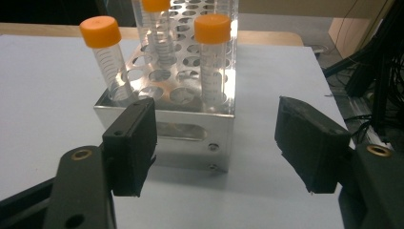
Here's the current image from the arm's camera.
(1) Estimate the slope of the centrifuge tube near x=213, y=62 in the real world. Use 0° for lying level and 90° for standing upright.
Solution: 85°
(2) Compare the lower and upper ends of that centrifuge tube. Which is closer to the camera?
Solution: Upper
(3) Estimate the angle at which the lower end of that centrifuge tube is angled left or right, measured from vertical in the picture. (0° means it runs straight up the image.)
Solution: 1° left
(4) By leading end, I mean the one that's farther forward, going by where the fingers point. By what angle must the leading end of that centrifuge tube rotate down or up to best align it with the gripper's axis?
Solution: Turn it 58° up
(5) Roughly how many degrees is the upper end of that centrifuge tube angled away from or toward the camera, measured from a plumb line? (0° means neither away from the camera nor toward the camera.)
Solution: 5° toward
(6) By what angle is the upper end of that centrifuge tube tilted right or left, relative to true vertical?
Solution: 0°
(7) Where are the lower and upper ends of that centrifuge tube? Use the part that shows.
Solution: x=212, y=105 and x=213, y=14
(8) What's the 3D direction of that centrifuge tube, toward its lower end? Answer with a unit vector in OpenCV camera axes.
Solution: [0.03, 0.64, 0.76]
